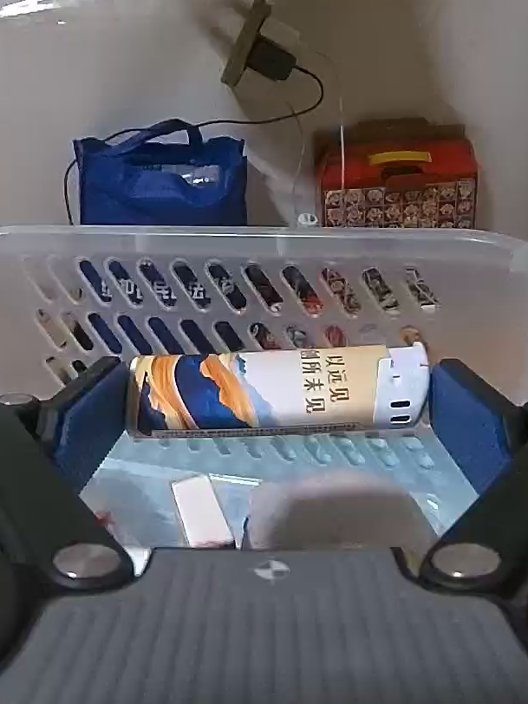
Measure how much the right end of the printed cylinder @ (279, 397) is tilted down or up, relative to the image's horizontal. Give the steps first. Ends: right (432, 390); left (126, 396)
Result: 1 degree up
